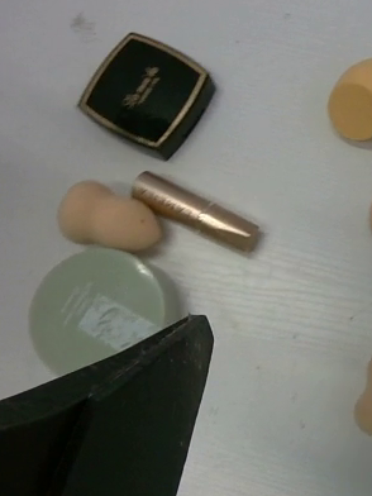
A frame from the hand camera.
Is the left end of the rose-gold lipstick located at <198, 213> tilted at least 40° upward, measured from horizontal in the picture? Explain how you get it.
Ends: left <134, 182>; right <257, 242>
Result: no
